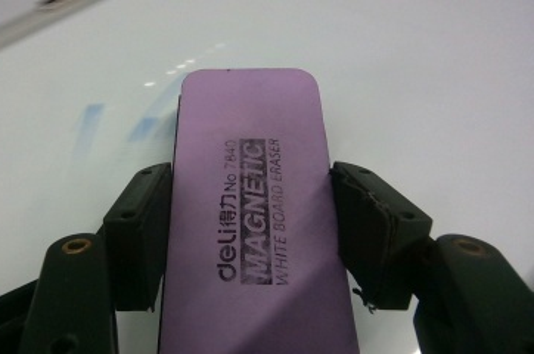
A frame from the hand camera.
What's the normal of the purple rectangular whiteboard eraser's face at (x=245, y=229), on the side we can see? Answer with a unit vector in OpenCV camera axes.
(0.14, -0.44, -0.88)
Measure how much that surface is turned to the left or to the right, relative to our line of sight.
To the right by 5 deg.
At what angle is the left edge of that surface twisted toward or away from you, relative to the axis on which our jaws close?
Toward me by 1 deg.
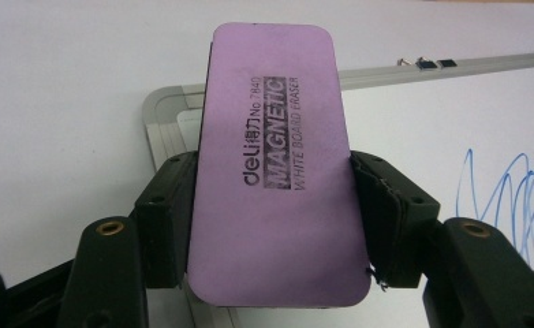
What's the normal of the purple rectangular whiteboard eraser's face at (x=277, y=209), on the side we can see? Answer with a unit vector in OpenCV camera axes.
(0.08, -0.30, -0.95)
